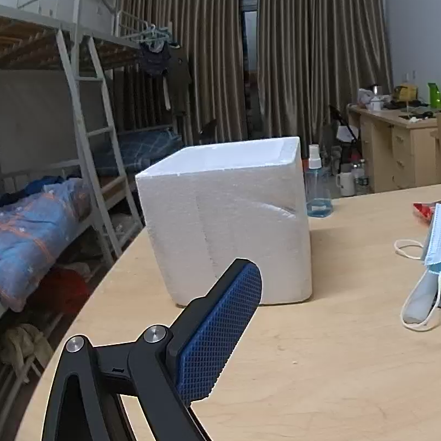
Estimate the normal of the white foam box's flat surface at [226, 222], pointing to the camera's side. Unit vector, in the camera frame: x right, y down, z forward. (-0.25, 0.39, -0.89)
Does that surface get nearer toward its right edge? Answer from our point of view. Yep
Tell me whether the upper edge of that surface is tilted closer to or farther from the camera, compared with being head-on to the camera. Closer
